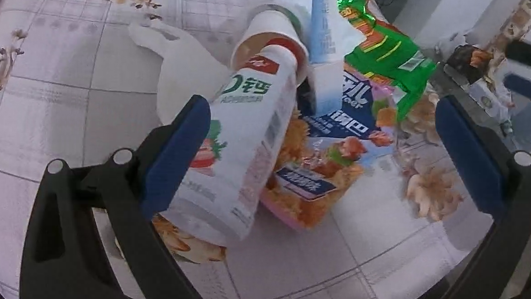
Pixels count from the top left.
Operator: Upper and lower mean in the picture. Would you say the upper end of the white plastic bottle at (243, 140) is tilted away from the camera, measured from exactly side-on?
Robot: yes
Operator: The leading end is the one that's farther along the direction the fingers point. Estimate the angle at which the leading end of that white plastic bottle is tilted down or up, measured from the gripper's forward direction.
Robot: up by 10 deg
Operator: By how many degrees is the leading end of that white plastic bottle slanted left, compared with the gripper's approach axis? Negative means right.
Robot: -7
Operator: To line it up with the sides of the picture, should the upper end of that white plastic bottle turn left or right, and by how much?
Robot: turn it left by 23 deg
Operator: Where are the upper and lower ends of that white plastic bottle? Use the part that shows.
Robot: (288, 38) and (202, 239)
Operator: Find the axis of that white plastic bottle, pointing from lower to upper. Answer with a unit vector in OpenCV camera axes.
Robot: x=0.26, y=-0.76, z=0.59
